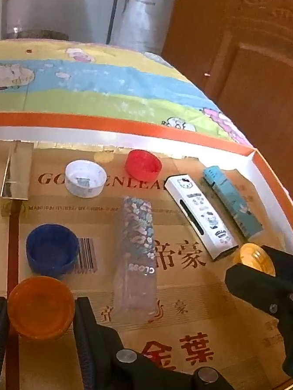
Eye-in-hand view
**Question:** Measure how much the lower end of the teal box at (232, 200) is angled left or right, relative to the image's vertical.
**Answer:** 35° right

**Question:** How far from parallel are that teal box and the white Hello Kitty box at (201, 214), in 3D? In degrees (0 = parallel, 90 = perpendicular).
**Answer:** 1°

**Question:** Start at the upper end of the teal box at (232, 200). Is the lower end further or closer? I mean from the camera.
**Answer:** closer

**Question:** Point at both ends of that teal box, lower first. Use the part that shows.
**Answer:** (255, 235) and (207, 166)

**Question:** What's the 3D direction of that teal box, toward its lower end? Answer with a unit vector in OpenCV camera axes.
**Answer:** (0.45, 0.73, -0.52)

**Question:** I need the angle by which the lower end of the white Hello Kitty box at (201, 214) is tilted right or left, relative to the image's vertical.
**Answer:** 33° right

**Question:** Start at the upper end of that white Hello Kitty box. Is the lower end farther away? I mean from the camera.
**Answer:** no

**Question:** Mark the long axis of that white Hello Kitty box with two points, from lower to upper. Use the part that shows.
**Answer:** (226, 256) and (172, 173)

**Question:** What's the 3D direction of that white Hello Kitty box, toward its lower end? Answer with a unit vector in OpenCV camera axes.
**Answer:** (0.46, 0.73, -0.51)

